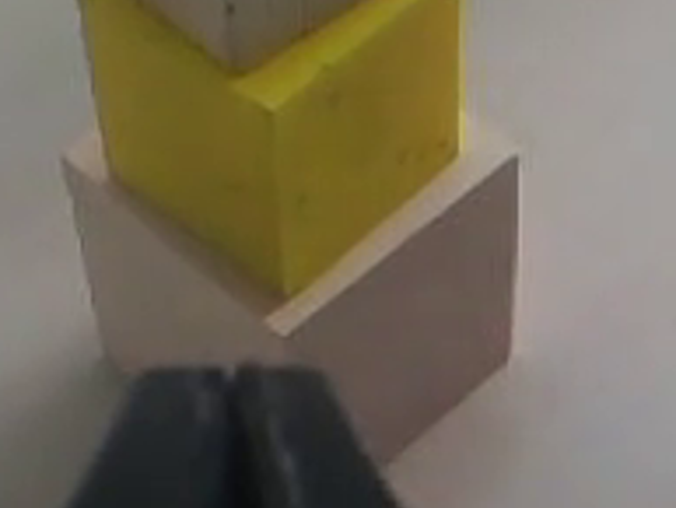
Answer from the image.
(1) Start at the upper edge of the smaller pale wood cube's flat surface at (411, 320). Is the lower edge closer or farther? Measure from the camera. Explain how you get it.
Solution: Normal (right, down, forward): x=0.71, y=0.51, z=-0.49
Result: farther
